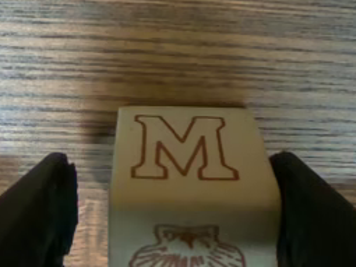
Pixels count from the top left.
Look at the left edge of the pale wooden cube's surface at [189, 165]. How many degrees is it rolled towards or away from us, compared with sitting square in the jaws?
towards by 2 degrees

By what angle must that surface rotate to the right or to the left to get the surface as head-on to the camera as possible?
turn it left by 5 degrees

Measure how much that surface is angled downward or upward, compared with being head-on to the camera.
up by 47 degrees

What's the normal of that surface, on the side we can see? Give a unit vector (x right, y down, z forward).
(0.05, -0.77, -0.63)

